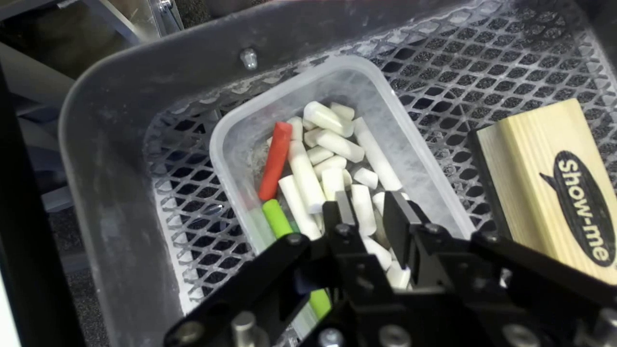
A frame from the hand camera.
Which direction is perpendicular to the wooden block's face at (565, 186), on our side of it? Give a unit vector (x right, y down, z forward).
(-0.04, -0.10, -0.99)

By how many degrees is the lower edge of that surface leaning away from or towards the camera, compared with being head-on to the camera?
towards the camera by 5 degrees

